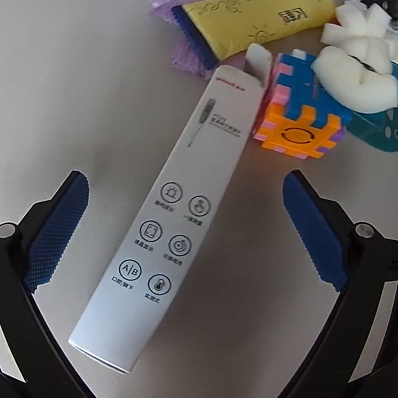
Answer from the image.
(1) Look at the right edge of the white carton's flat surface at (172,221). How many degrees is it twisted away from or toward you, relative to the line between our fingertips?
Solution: away by 6 degrees
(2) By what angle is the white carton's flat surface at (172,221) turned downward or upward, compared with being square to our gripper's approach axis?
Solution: up by 45 degrees
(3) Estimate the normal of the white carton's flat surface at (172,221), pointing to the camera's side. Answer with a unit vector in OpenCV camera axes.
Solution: x=0.16, y=-0.17, z=-0.97
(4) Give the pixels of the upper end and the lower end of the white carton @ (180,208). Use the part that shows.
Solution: (255,43) and (97,361)
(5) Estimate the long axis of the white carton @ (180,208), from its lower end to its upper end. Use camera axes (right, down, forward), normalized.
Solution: x=0.41, y=-0.89, z=0.22
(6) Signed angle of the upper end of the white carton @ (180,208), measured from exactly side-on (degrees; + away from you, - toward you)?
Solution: 16
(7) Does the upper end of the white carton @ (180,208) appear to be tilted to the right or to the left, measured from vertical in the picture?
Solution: right
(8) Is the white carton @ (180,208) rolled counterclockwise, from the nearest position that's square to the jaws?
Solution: no
